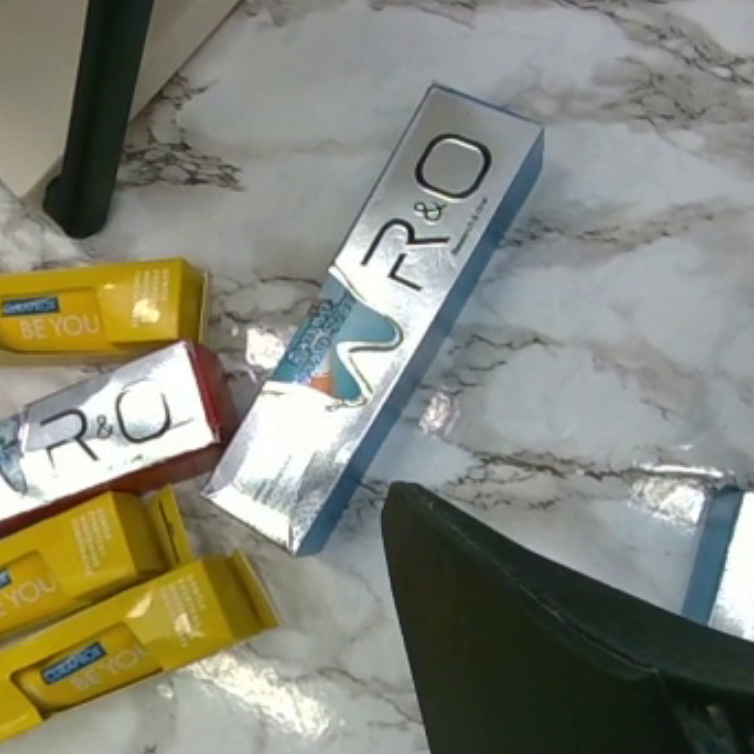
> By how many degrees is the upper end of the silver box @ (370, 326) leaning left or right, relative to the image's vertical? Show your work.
Ends: upper (487, 101); lower (261, 533)
Result: Right by 28°.
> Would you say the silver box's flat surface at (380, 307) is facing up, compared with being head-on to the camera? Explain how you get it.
Normal (right, down, forward): (-0.18, -0.17, -0.97)
Result: Yes.
